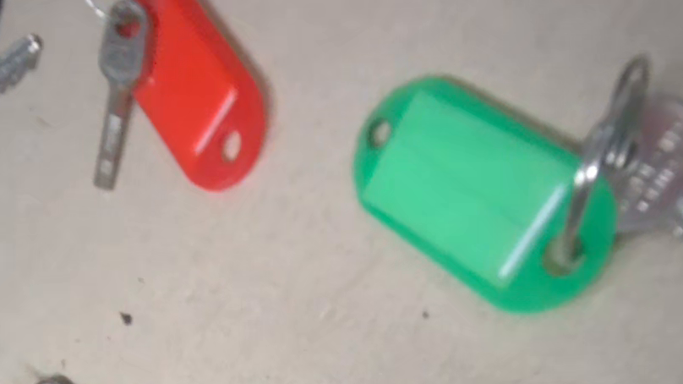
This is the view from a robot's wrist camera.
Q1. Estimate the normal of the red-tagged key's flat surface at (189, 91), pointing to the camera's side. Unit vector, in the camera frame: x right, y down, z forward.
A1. (-0.46, -0.27, -0.85)

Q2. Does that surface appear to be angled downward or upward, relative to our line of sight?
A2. Up.

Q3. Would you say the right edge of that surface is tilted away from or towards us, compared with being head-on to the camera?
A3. Towards.

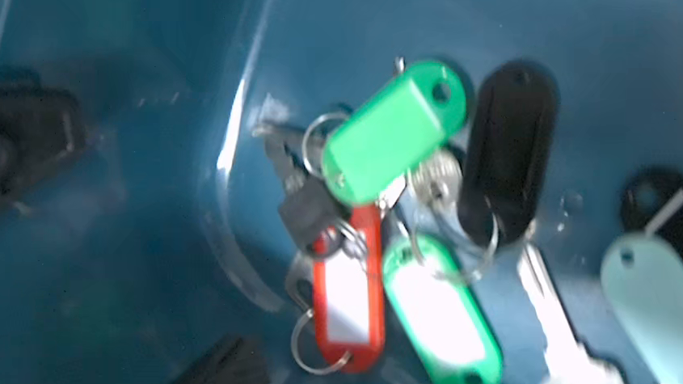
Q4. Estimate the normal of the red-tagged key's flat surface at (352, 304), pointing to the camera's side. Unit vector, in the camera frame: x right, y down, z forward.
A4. (-0.40, 0.16, -0.90)

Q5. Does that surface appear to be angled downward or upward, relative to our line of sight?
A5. Down.

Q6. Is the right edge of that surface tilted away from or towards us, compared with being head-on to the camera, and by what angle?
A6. 23 degrees towards.

